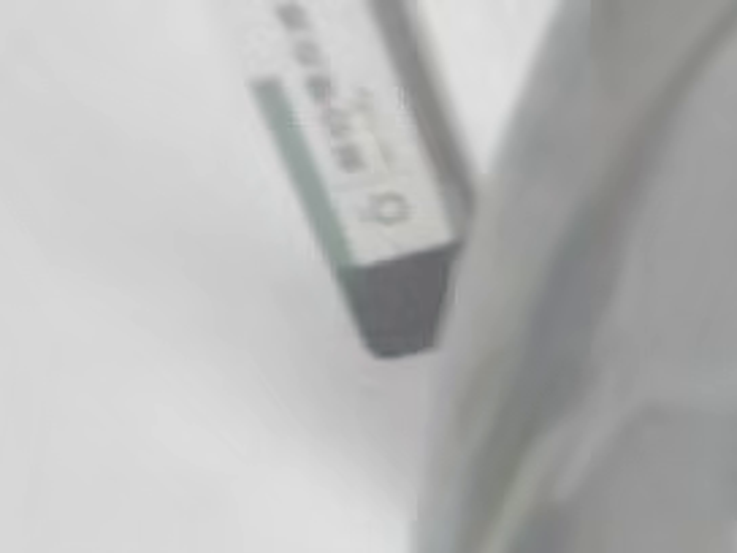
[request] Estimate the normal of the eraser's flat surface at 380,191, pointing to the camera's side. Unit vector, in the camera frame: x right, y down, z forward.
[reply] x=-0.25, y=0.23, z=-0.94
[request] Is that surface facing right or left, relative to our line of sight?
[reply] Left
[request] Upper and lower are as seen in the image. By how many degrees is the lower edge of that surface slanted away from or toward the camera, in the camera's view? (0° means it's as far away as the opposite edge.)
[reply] 11 degrees away from the camera
